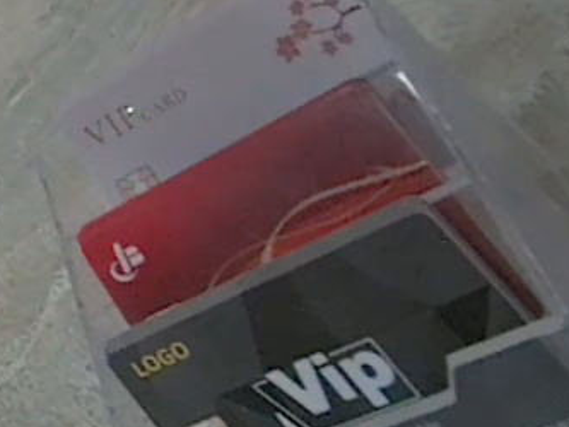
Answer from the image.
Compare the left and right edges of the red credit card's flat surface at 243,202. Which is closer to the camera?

The right edge

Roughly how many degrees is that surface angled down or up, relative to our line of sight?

10° up

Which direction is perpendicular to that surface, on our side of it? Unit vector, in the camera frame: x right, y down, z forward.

(-0.45, -0.14, -0.88)

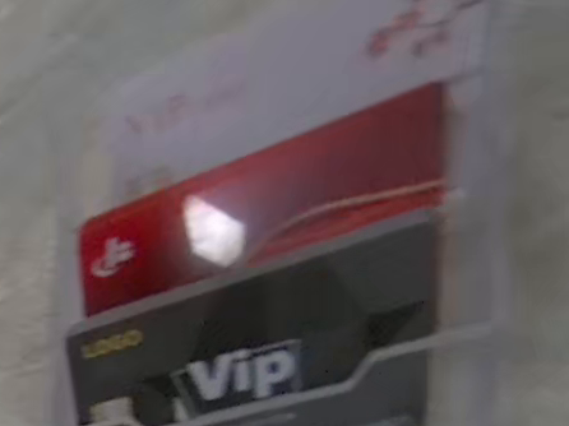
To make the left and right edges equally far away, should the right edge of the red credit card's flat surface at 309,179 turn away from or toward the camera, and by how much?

Turn it 7° away from the camera

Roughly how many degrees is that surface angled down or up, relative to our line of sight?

23° up

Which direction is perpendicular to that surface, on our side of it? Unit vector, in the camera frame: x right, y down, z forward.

(-0.12, -0.37, -0.92)

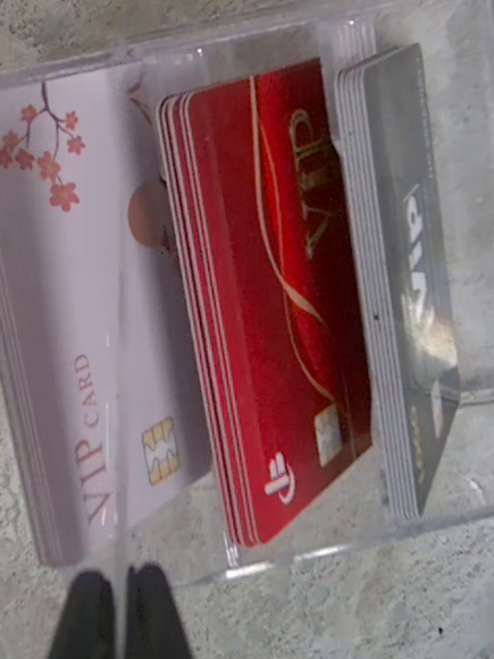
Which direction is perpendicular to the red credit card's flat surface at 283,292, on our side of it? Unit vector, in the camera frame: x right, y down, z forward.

(0.76, 0.13, -0.63)

